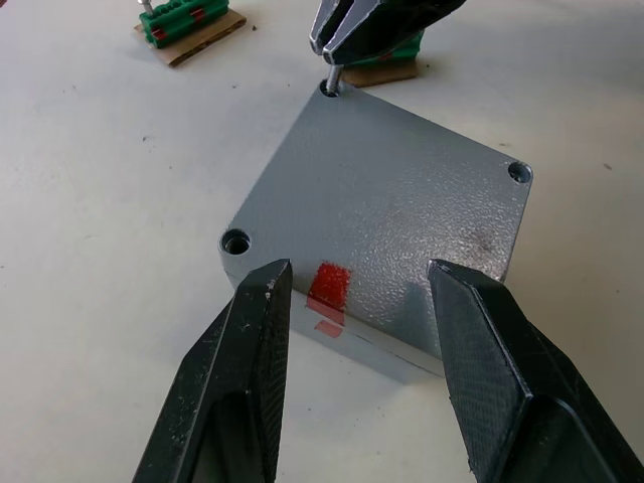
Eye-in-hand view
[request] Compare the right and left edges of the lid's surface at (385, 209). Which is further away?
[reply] right
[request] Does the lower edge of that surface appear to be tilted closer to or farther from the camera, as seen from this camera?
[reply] closer
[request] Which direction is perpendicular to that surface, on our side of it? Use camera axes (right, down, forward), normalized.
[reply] [0.10, -0.37, -0.92]
